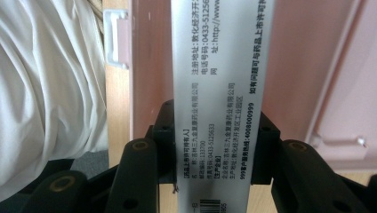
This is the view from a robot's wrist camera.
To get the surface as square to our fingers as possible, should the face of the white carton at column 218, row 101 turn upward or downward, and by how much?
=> Turn it up by 3 degrees.
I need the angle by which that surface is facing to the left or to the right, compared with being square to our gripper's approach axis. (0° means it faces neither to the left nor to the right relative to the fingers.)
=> Left by 2 degrees.
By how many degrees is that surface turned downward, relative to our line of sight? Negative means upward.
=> 20
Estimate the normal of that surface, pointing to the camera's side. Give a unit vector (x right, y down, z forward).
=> (-0.03, 0.36, -0.93)
